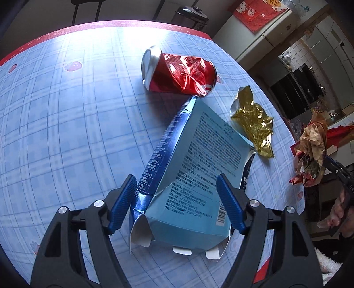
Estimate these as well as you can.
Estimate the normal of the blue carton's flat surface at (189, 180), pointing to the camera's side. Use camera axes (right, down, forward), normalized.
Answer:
(0.48, -0.24, -0.84)
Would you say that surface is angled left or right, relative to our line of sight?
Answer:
right
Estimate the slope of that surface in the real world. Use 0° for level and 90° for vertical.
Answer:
6 degrees
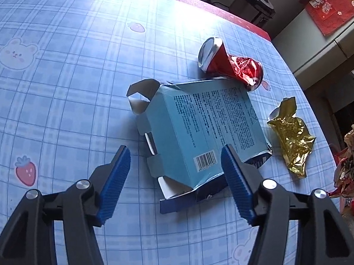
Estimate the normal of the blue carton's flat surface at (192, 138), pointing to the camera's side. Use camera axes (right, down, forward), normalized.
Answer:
(0.48, -0.23, -0.85)
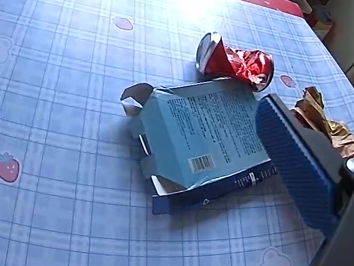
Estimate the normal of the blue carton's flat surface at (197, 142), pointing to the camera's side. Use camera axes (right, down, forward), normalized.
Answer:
(0.44, -0.36, -0.82)
